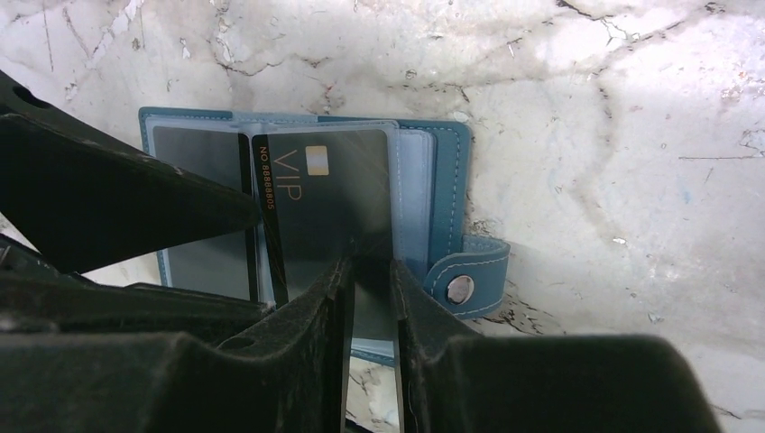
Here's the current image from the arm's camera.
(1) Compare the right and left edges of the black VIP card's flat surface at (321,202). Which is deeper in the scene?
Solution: Left.
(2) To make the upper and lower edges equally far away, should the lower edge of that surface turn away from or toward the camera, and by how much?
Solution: Turn it toward the camera by 16°.
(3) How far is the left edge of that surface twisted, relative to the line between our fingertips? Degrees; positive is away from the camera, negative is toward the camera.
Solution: 15
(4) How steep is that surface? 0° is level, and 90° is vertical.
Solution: 7°.
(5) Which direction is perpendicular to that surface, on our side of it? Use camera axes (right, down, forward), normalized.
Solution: [-0.26, 0.28, -0.92]
